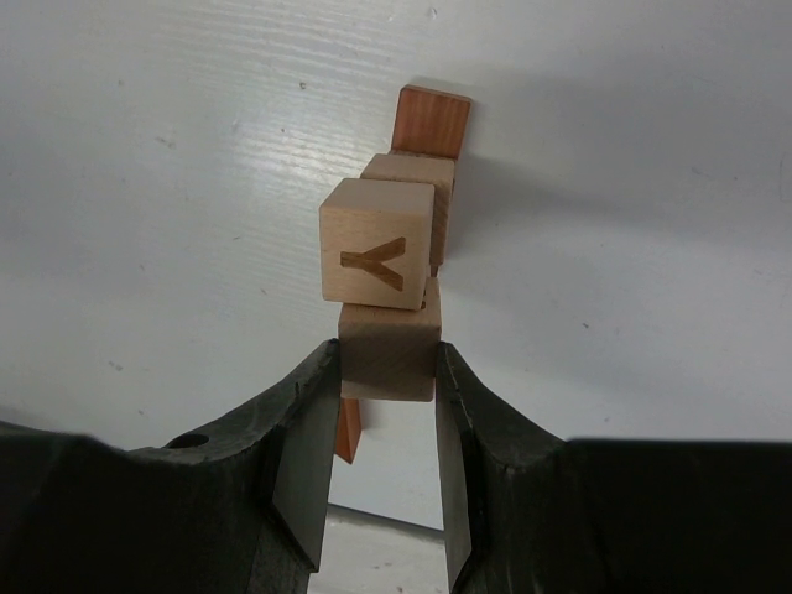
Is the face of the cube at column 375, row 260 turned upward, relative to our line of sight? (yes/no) No.
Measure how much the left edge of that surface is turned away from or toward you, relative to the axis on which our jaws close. Away by 5°.
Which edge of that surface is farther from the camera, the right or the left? Left.
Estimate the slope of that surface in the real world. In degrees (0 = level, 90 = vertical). 2°.
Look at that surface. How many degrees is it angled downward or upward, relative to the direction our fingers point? Up by 22°.
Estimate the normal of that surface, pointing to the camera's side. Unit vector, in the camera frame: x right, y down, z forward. x=-0.11, y=0.47, z=-0.88
